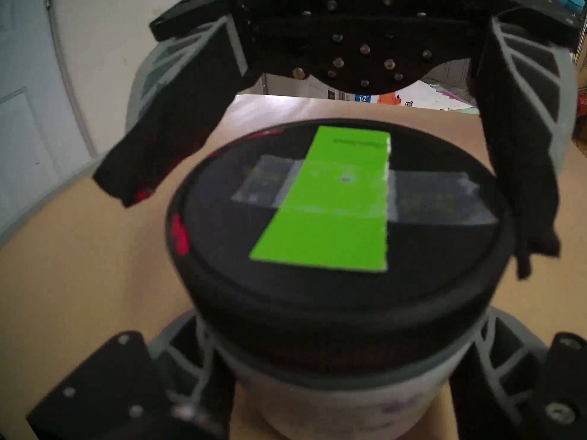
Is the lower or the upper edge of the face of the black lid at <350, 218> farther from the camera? The upper edge
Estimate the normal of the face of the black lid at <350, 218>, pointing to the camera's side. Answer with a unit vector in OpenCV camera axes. (-0.10, -0.70, -0.70)
